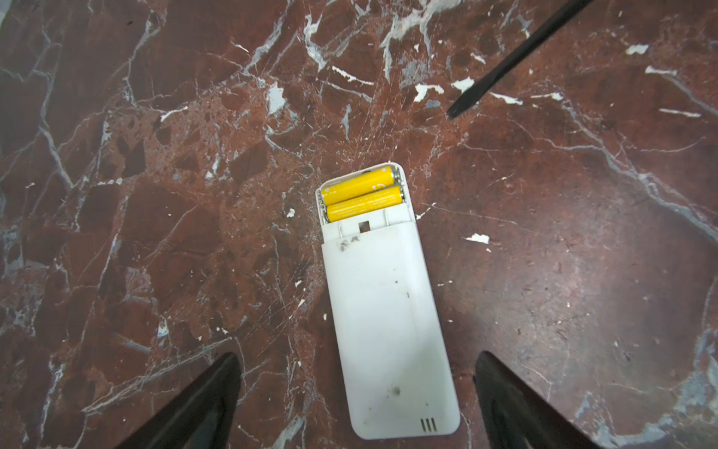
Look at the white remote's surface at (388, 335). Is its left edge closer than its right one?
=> No.
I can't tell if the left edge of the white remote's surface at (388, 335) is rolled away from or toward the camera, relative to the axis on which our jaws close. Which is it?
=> Away from the camera.
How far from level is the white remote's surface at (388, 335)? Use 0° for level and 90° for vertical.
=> 1 degree.
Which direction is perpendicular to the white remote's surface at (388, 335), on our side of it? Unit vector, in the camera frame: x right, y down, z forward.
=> [-0.26, -0.11, -0.96]
